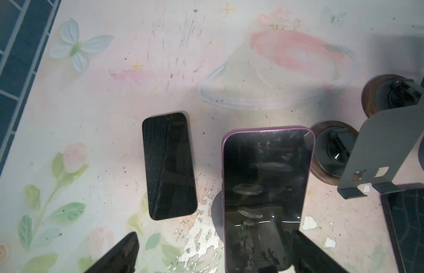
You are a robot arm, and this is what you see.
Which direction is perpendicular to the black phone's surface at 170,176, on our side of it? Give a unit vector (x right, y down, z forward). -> [0.02, -0.28, -0.96]
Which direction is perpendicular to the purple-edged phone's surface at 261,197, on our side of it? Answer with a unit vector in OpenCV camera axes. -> [0.04, 0.27, -0.96]
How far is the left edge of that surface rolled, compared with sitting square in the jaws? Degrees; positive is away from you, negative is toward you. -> -2
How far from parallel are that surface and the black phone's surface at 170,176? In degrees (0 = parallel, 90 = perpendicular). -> 32°.
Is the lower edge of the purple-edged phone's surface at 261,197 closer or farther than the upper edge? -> Farther.
